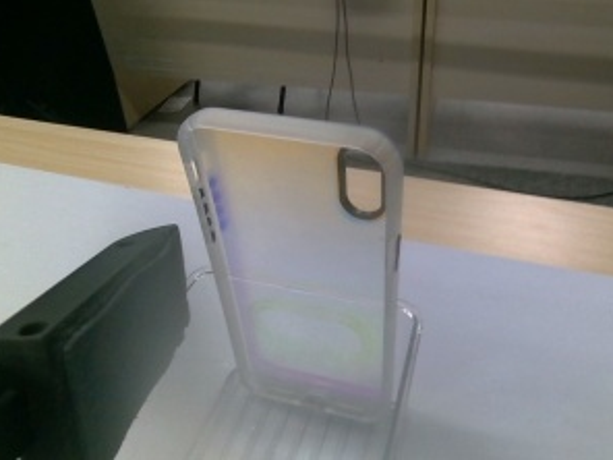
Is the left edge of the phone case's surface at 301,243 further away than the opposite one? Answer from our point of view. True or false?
true
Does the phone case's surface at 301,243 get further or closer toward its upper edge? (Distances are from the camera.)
closer
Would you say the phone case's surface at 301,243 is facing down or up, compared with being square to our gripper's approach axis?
down
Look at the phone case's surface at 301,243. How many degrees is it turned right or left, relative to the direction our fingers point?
left by 14 deg
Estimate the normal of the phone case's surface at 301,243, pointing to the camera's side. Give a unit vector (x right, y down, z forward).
(-0.31, 0.63, -0.71)
